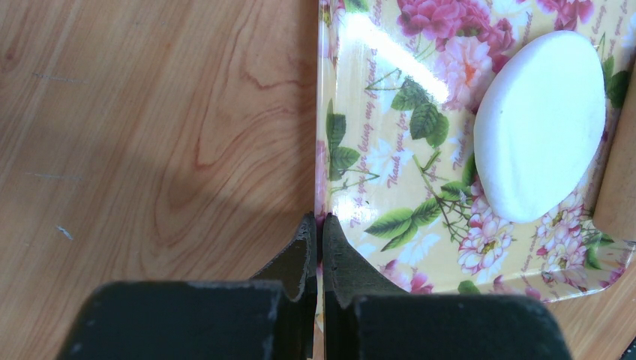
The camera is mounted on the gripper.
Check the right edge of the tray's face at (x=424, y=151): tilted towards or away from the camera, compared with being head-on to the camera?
Away from the camera
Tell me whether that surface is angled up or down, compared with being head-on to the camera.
Down
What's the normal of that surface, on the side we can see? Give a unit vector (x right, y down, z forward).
[0.26, 0.30, -0.92]
